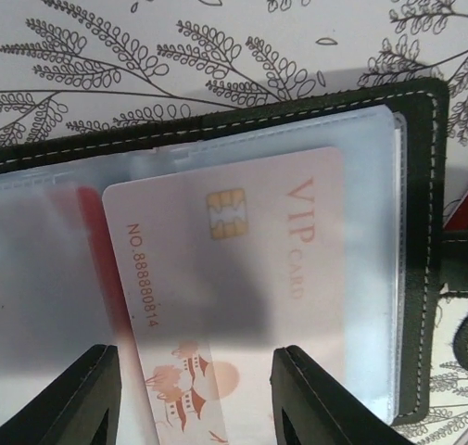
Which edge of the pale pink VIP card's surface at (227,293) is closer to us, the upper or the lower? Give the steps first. Normal (right, down, forward): (0.23, 0.32, -0.92)
Result: Upper
